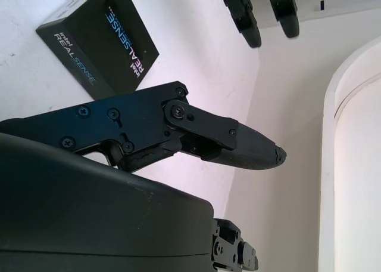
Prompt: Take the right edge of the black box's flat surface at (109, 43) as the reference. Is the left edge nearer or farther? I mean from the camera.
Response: nearer

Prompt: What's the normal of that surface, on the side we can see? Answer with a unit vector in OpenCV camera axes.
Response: x=0.88, y=0.09, z=-0.47

